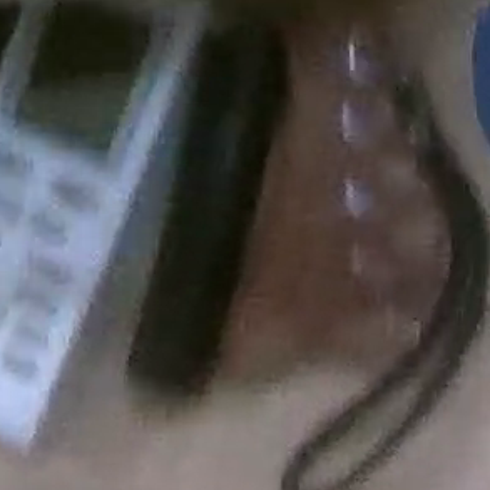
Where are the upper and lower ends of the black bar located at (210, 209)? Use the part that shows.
(252, 17) and (165, 398)
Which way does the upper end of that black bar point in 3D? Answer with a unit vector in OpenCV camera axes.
(0.21, -0.96, -0.19)
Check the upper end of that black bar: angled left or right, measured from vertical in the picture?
Right.
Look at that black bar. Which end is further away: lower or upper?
Lower.
